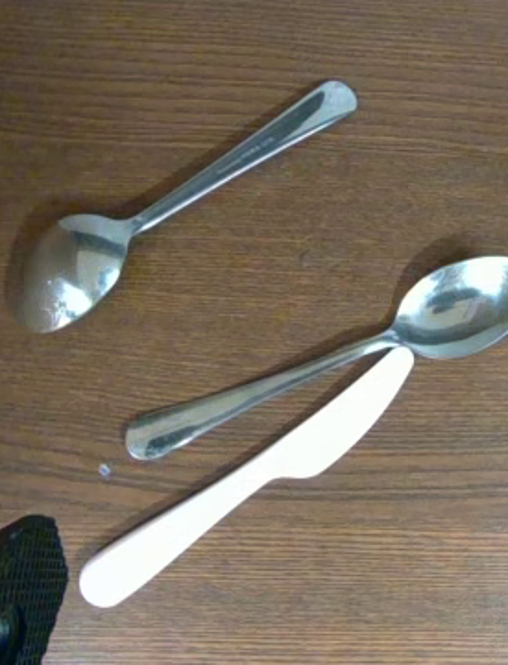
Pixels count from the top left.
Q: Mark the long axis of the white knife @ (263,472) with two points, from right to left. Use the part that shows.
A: (420,366) and (82,594)
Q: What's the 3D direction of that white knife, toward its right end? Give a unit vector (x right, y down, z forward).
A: (0.83, -0.55, -0.04)
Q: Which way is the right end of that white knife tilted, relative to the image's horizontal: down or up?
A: up
